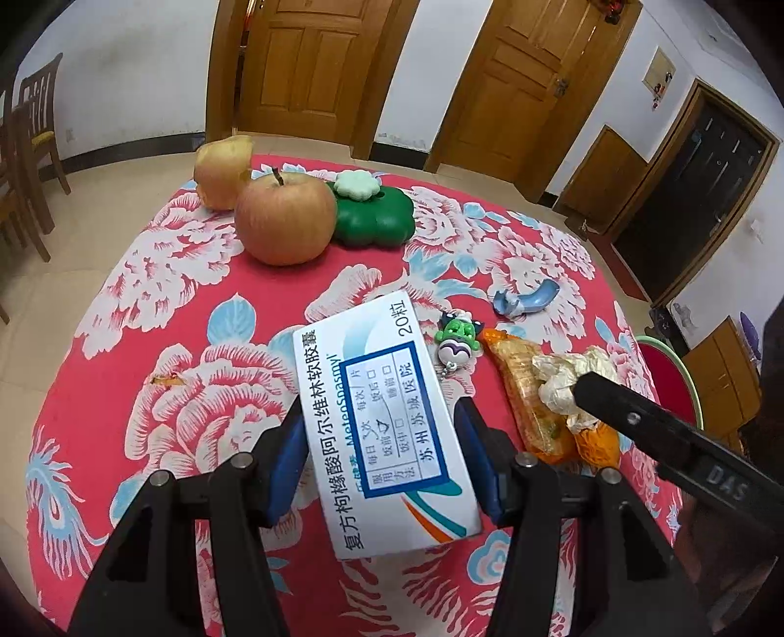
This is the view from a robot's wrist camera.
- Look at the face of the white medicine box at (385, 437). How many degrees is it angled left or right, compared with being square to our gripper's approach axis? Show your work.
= Normal (right, down, forward): (-0.20, -0.41, -0.89)
Fingers: (-0.02, -0.25, 0.97)
Result: Left by 17°
